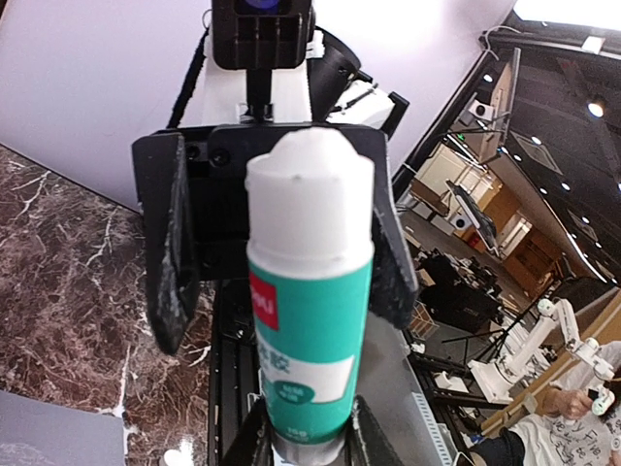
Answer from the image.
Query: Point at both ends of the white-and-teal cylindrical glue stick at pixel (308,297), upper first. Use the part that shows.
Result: (304,128) and (310,465)
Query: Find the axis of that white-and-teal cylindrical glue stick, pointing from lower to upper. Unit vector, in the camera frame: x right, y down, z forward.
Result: [-0.01, -0.94, -0.35]
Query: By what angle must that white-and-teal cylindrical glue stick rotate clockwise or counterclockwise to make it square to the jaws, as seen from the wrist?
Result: 0°
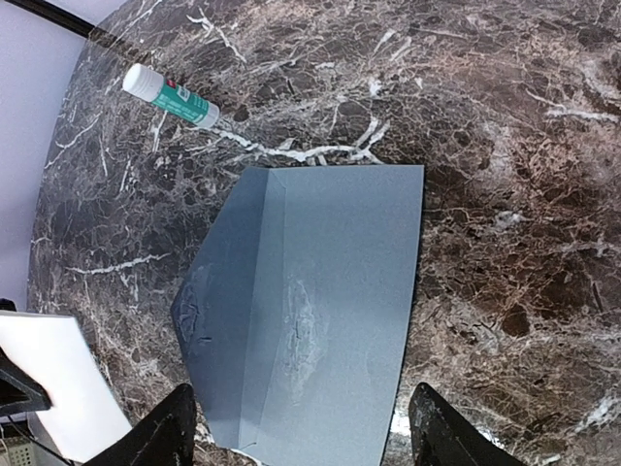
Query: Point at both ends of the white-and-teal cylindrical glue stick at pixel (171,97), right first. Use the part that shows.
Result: (216,121) and (126,74)
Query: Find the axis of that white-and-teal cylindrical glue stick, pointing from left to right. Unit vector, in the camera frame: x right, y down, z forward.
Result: [0.47, 0.14, 0.87]
